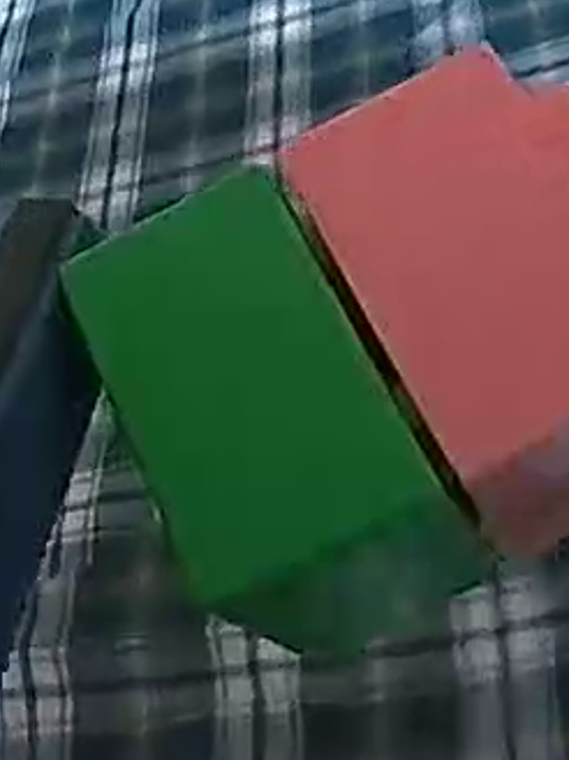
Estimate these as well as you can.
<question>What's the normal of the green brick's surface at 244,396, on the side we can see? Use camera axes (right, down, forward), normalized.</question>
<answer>(-0.24, -0.29, -0.93)</answer>
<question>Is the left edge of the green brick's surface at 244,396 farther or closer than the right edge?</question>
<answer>Farther</answer>
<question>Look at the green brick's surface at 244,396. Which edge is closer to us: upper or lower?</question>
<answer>The lower edge</answer>
